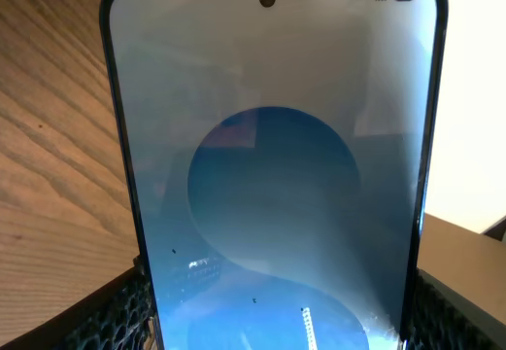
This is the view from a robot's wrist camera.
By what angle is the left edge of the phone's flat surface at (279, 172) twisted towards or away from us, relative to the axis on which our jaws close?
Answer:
1° away.
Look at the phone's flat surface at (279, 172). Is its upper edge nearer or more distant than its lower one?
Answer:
Nearer.
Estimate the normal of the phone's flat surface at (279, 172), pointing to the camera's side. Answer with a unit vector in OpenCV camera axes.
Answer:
[-0.11, 0.28, -0.96]
